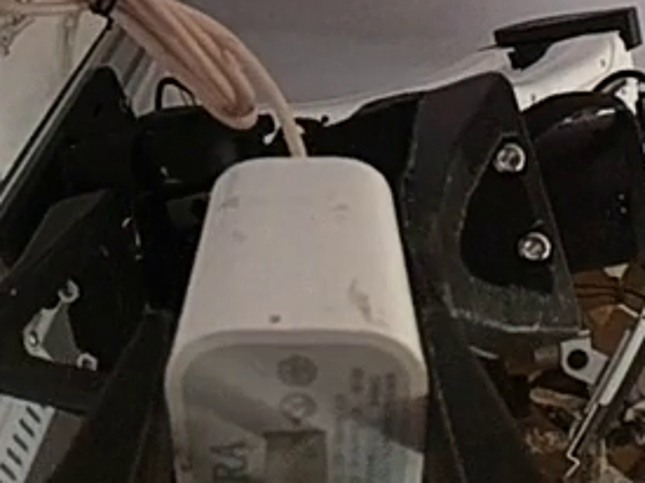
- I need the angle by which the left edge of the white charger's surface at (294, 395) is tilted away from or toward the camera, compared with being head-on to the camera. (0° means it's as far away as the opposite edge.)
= toward the camera by 1 degree
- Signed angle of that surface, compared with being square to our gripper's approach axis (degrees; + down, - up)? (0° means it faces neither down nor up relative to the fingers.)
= -30
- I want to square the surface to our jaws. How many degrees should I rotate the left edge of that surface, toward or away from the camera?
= turn it away from the camera by 1 degree
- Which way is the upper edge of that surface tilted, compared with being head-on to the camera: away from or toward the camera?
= toward the camera
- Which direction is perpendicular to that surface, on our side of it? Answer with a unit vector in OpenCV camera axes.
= (0.05, 0.28, -0.96)
